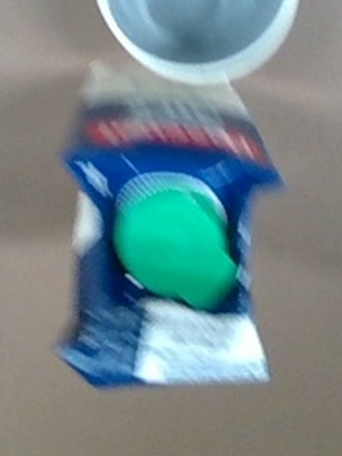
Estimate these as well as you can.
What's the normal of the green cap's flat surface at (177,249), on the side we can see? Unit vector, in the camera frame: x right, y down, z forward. [0.00, 0.25, -0.97]
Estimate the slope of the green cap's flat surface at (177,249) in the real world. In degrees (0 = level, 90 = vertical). 6 degrees
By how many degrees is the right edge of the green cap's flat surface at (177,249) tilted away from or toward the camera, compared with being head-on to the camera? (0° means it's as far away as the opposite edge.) 0 degrees
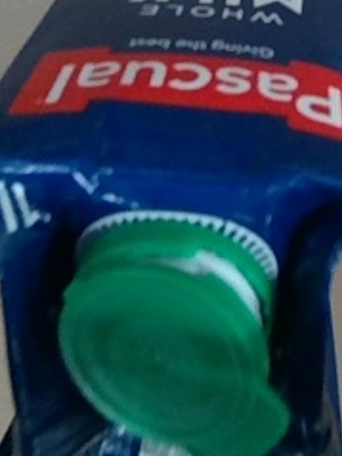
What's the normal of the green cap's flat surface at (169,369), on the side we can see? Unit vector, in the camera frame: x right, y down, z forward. [-0.25, 0.54, -0.81]
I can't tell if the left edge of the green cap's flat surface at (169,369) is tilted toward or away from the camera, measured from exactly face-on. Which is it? away
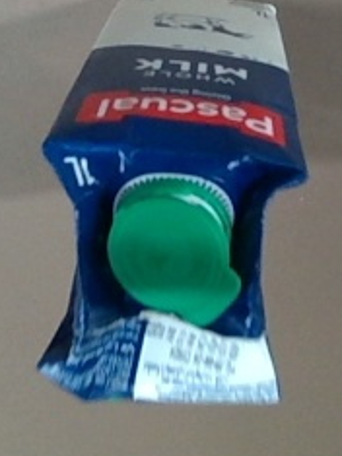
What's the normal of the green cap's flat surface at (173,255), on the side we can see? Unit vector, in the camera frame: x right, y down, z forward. [-0.13, 0.37, -0.92]
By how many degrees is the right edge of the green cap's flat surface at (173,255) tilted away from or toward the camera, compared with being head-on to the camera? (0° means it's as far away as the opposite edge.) toward by 8 degrees
